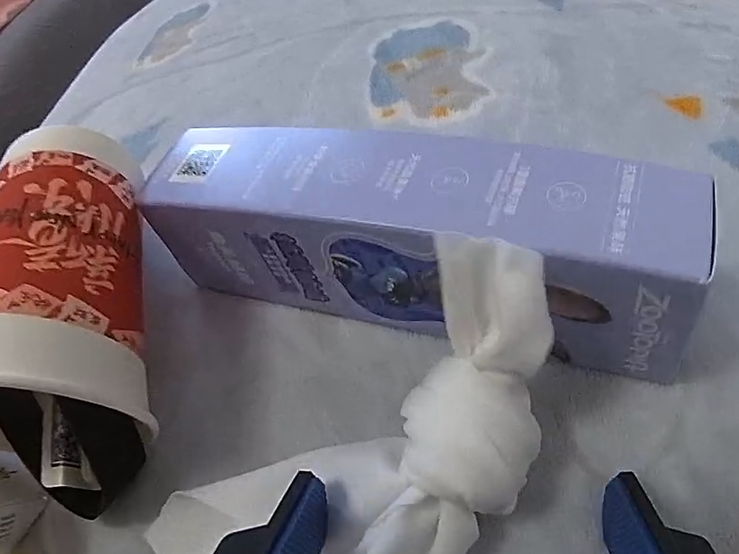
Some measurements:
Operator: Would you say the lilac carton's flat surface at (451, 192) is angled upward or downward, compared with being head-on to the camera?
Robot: up
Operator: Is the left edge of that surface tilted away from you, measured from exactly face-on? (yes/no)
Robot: yes
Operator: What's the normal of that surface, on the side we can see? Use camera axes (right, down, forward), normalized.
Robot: x=-0.27, y=-0.58, z=-0.77
